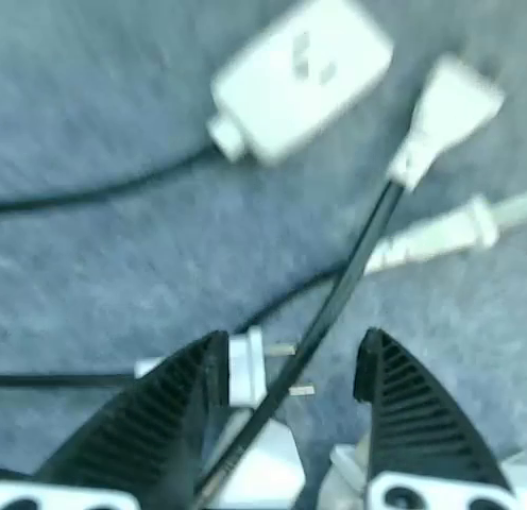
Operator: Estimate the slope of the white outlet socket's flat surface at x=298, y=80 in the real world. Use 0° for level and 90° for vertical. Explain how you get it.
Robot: Normal (right, down, forward): [0.04, 0.10, -0.99]
Up: [-0.03, -0.01, -1.00]
Result: 7°
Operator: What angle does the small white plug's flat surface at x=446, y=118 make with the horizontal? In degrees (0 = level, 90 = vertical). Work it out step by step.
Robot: Normal (right, down, forward): [-0.02, 0.00, -1.00]
Up: [-0.03, -0.01, -1.00]
Result: 1°
